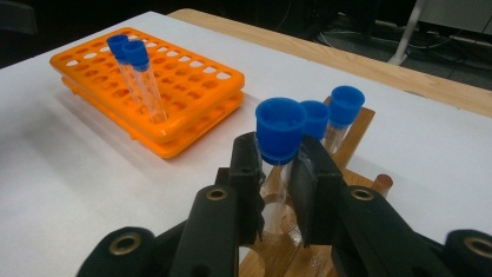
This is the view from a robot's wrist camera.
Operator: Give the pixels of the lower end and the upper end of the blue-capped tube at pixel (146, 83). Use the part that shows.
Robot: (160, 122) and (131, 41)
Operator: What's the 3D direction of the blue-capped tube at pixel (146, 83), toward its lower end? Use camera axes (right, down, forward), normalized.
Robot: [0.00, 0.65, 0.76]
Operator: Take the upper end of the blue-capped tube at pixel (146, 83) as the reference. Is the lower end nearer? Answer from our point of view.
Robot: No.
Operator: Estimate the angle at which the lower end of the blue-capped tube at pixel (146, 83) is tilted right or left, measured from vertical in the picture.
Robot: Right by 20 degrees.
